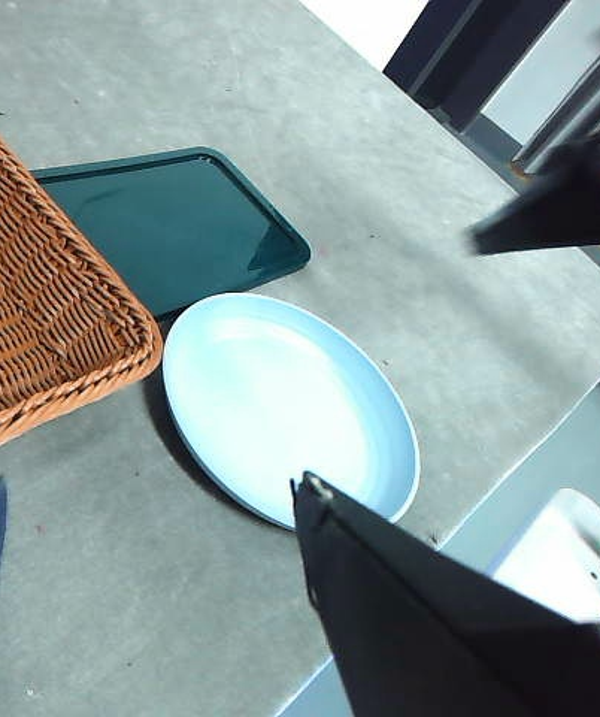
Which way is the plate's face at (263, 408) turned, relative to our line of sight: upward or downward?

Upward

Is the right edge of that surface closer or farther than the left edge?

Farther

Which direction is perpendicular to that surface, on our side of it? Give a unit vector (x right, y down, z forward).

[0.52, -0.60, -0.61]

